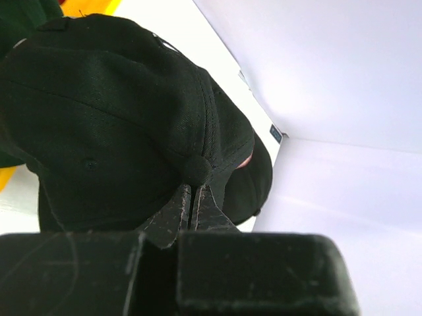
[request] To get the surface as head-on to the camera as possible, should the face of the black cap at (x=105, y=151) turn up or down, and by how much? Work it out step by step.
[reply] Normal (right, down, forward): (0.08, 0.13, -0.99)
Result: Turn it 6° up.
